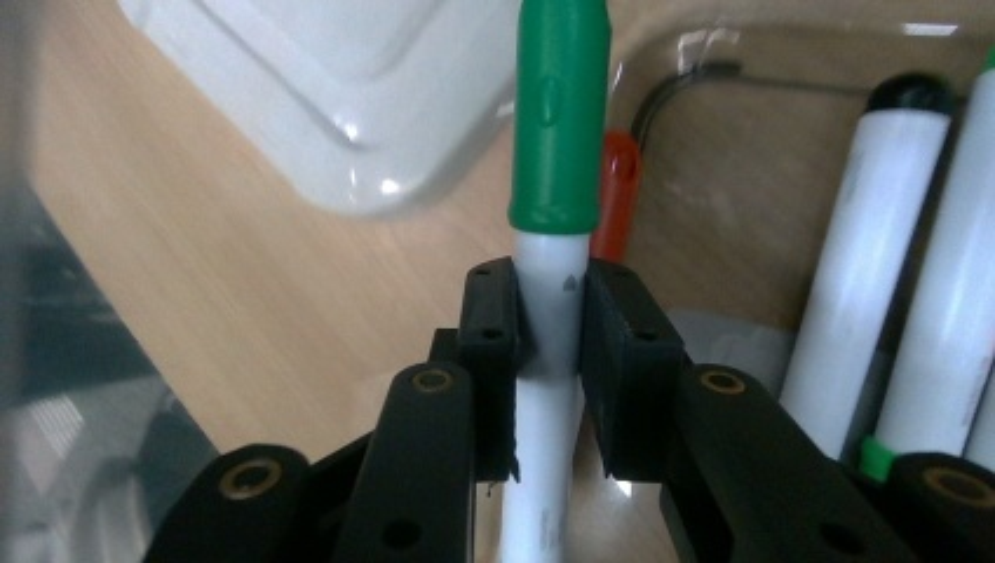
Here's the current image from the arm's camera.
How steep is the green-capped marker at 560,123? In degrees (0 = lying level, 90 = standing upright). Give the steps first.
Ends: lower 553,232; upper 568,0
Axis, upper to lower (right, down, forward): x=-0.05, y=0.98, z=0.19
Up: x=-0.34, y=0.08, z=-0.94
Result: 5°
